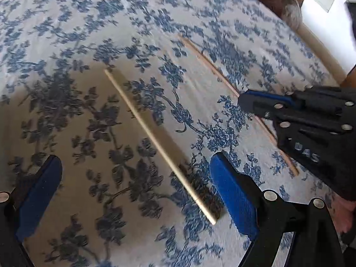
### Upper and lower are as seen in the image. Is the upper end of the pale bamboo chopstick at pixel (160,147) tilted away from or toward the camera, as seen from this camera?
away

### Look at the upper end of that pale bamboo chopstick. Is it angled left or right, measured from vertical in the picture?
left

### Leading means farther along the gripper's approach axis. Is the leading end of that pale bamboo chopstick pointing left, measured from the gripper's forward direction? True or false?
true

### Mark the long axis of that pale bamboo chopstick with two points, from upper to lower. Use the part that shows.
(105,69) and (215,224)

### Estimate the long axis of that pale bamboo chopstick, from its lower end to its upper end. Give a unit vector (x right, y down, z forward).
[-0.59, -0.77, 0.24]

